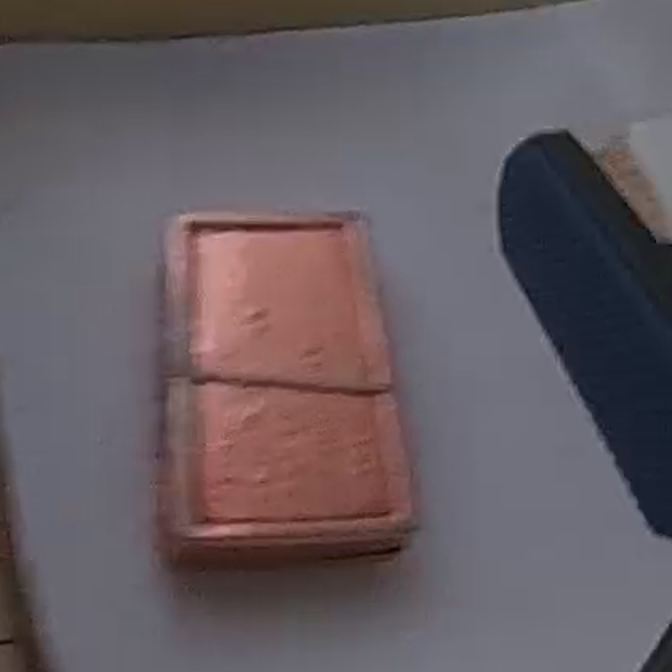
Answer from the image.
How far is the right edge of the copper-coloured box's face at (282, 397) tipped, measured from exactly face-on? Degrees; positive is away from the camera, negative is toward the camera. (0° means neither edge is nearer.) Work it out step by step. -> Normal (right, down, forward): (0.23, -0.52, -0.82)
Result: 13
